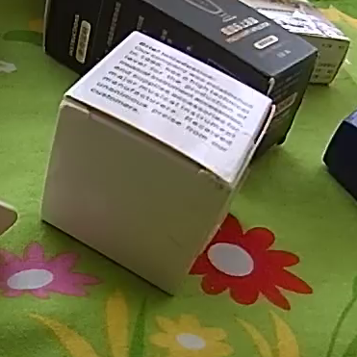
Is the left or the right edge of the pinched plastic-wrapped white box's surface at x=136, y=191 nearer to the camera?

the right edge

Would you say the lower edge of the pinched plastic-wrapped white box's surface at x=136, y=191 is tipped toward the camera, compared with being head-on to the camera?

no

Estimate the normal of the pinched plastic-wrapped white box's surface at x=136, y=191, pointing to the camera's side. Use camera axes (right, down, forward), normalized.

(-0.31, 0.53, -0.79)

